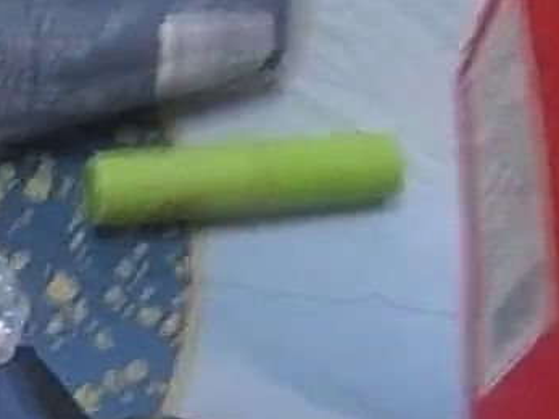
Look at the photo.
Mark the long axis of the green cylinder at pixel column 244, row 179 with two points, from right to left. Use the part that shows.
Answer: column 403, row 166 and column 85, row 191
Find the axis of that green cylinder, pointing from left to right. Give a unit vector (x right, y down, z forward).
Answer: x=0.92, y=-0.07, z=0.38
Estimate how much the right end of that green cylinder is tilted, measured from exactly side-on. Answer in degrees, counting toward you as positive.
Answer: -21
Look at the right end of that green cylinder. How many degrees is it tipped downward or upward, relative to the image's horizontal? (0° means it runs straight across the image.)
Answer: 5 degrees up
